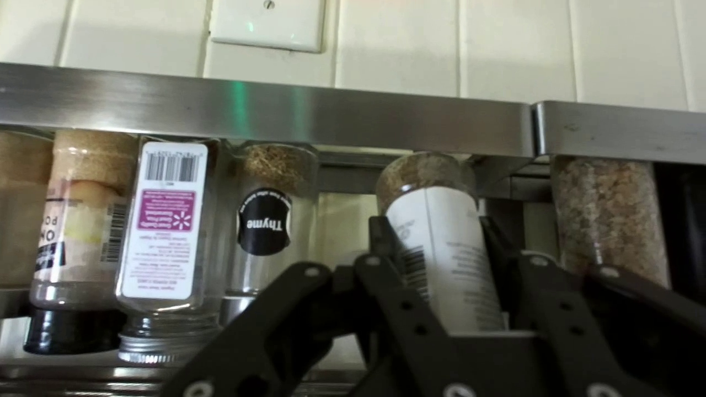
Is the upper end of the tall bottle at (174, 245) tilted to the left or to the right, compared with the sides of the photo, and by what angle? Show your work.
Ends: upper (182, 135); lower (166, 362)
Result: Right by 4 degrees
